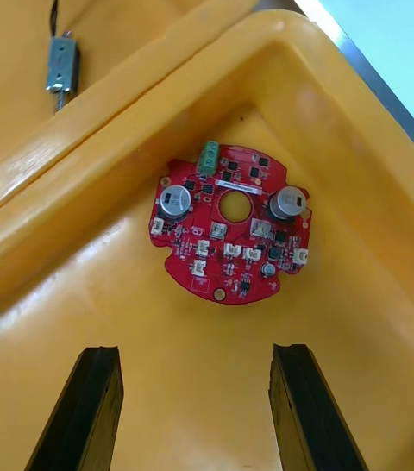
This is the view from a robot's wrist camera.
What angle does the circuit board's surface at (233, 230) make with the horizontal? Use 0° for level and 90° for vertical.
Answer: 10 degrees
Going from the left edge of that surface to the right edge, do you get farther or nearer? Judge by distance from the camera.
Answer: Farther
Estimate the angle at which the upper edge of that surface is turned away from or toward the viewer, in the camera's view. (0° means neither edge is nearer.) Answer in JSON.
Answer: {"direction": "away", "degrees": 8}
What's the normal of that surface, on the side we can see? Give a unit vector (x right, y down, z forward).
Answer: x=0.13, y=-0.11, z=-0.98
